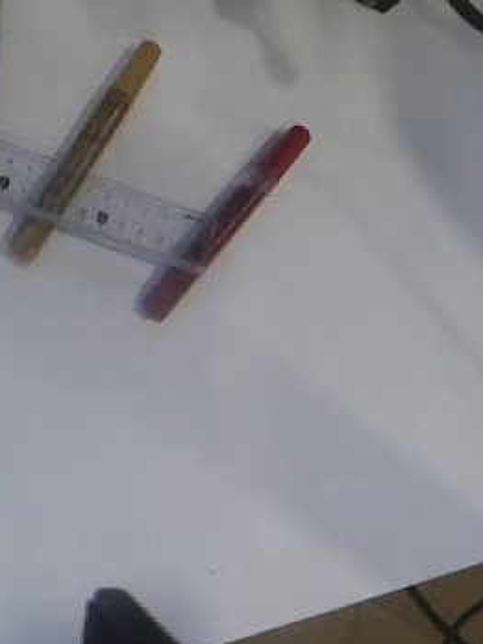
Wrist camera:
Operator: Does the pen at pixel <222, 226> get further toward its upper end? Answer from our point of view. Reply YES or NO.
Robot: YES
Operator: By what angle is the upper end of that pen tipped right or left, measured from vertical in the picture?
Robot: 39 deg right
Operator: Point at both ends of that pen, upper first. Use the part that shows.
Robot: <303, 126> and <147, 317>
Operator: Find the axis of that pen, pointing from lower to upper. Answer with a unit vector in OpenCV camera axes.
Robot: x=0.51, y=-0.70, z=0.50
